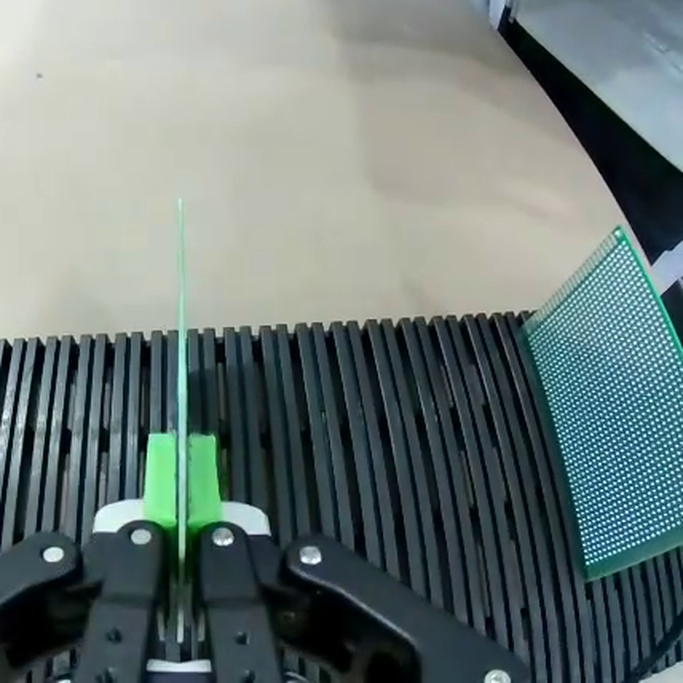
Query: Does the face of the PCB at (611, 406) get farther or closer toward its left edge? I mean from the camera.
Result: Farther
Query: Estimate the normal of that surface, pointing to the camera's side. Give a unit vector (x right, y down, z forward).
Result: [-0.91, -0.07, -0.42]
